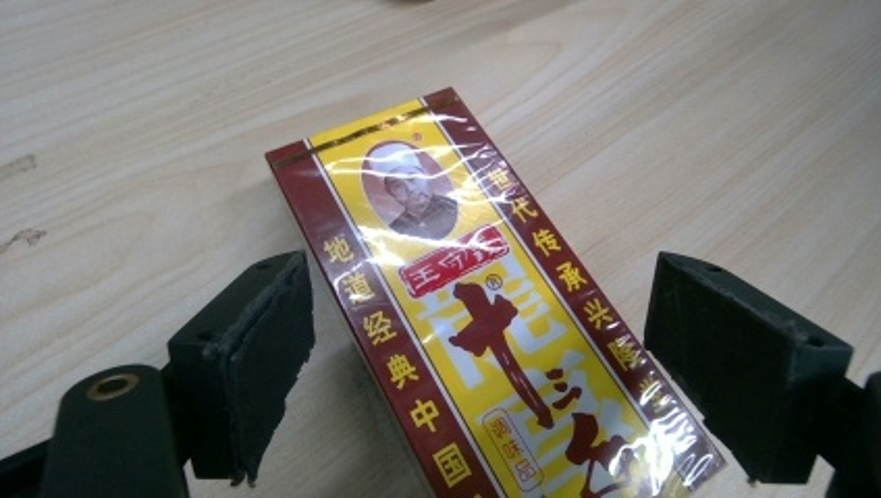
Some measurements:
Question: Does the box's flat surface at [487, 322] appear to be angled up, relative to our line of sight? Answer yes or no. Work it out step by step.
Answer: Normal (right, down, forward): [0.10, -0.44, -0.89]
Result: Yes.

